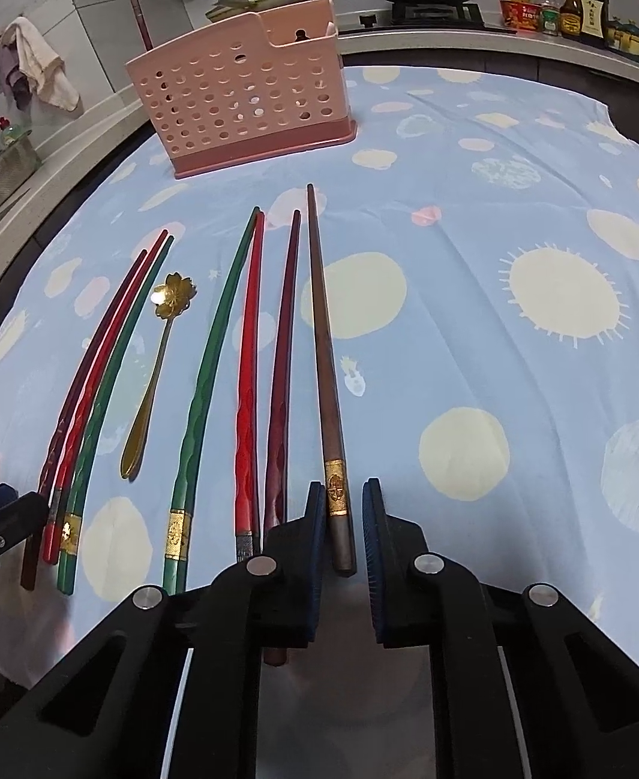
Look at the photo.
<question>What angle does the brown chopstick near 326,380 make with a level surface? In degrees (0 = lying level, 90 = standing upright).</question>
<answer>1 degree</answer>
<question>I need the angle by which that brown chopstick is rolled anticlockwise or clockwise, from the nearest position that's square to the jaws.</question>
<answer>8 degrees anticlockwise</answer>
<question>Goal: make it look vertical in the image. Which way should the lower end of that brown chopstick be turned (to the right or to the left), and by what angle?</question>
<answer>Turn it 5 degrees left</answer>
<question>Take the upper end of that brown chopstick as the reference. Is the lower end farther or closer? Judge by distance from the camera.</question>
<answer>Closer</answer>
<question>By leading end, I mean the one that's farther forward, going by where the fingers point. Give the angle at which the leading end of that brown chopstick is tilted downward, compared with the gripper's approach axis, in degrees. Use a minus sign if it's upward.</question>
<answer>-46</answer>
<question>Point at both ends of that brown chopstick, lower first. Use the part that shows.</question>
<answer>346,577 and 310,184</answer>
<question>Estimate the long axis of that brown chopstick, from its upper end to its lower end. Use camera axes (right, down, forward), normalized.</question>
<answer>x=0.07, y=0.85, z=-0.53</answer>
